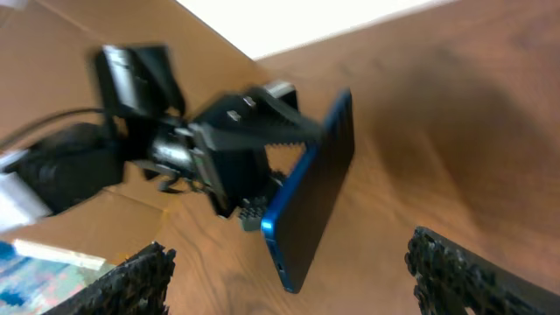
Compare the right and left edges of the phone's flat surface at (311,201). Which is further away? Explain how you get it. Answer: Normal (right, down, forward): [0.87, 0.11, -0.48]
Result: The right edge.
